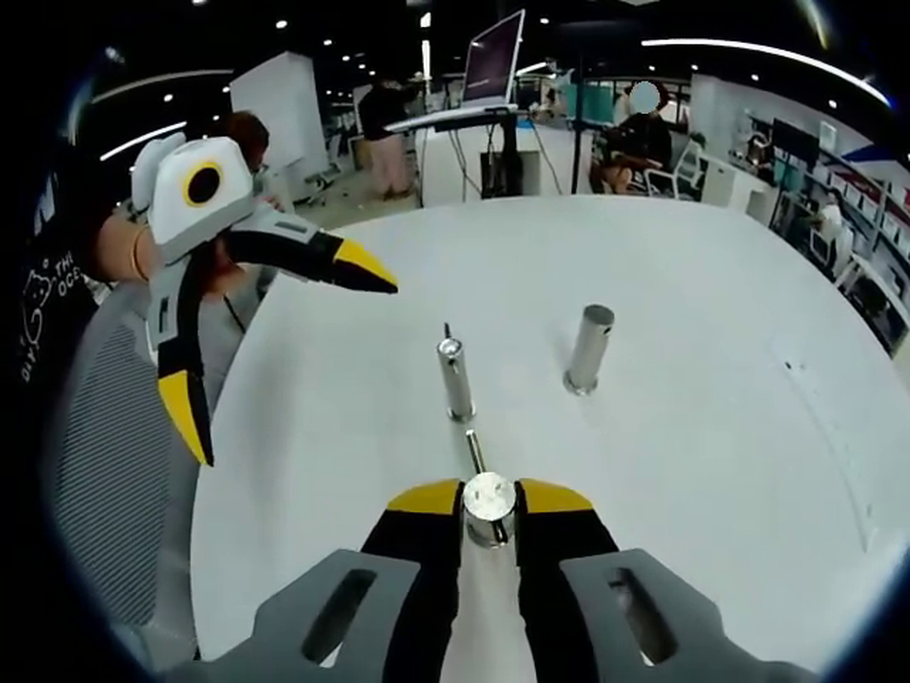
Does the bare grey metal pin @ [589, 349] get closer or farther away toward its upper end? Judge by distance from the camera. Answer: Closer
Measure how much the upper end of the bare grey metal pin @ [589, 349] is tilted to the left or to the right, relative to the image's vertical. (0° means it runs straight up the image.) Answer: 17° right
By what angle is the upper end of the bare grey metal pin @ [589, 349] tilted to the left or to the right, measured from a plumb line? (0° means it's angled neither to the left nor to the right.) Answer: 0°
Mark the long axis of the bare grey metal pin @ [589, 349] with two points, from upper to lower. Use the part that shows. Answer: [602, 305] and [575, 393]
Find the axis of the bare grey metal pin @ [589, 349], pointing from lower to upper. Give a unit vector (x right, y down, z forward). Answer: x=-0.09, y=-0.72, z=-0.68
